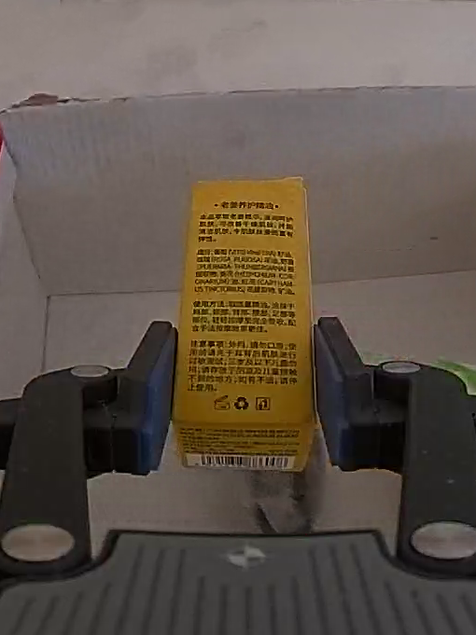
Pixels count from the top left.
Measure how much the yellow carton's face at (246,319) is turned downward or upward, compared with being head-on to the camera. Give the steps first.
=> Normal (right, down, forward): [-0.06, -0.51, -0.86]
Result: 30 degrees up
